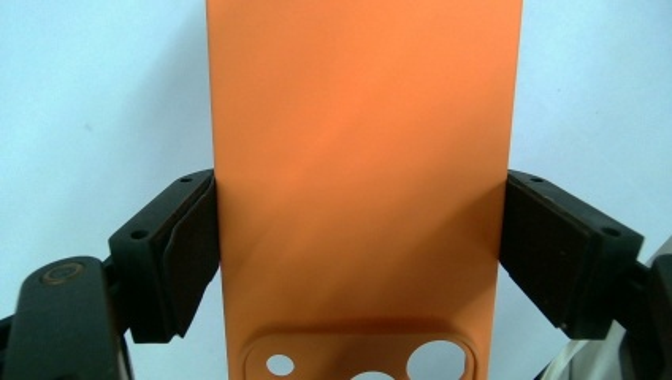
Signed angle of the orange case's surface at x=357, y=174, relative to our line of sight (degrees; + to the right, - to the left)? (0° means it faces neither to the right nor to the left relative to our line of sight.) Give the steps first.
Normal (right, down, forward): [0.02, 0.18, -0.98]
Result: 4
